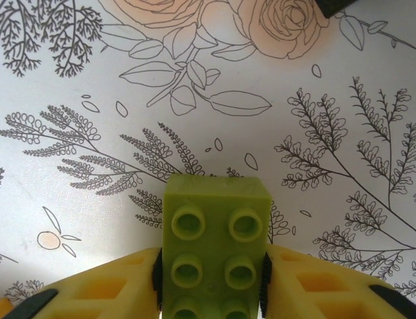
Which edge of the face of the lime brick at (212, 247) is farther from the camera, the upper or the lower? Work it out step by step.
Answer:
Normal (right, down, forward): x=0.00, y=0.21, z=-0.98
Result: the lower edge
